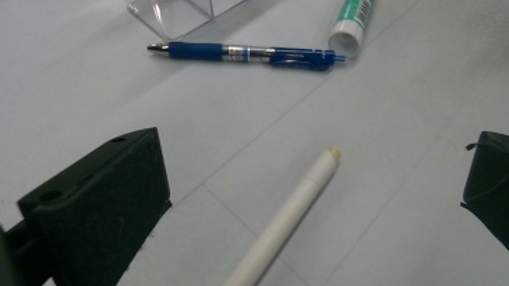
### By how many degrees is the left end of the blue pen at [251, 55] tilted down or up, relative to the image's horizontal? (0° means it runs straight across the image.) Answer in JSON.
{"direction": "up", "degrees": 5}

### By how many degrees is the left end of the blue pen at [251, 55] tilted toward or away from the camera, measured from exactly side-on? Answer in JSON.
{"direction": "away", "degrees": 3}

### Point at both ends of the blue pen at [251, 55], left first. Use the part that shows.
[148, 46] and [344, 62]

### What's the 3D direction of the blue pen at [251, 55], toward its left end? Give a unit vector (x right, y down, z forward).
[-1.00, -0.05, 0.03]

